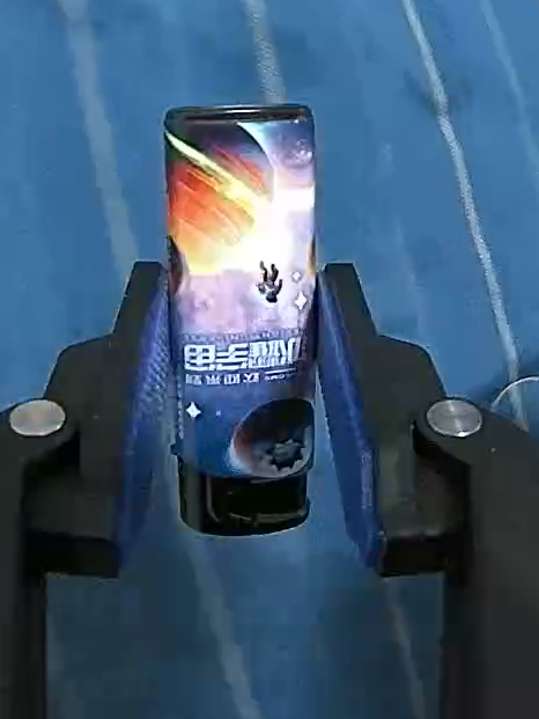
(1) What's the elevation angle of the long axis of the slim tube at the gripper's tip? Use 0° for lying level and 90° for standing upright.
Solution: 11 degrees
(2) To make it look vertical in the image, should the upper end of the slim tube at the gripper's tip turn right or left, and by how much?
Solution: turn it 2 degrees right
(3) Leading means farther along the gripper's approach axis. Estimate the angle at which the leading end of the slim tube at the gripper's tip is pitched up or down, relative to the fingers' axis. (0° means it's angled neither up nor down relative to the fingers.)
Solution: 71 degrees up
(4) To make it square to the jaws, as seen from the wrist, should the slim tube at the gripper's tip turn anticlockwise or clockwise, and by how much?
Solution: turn it 2 degrees clockwise
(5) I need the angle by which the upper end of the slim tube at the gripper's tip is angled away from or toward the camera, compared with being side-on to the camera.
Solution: 17 degrees toward
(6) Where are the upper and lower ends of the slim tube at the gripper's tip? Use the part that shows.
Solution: [237, 106] and [249, 536]
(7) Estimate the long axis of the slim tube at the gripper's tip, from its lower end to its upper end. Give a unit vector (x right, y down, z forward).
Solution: [-0.02, -0.95, -0.32]
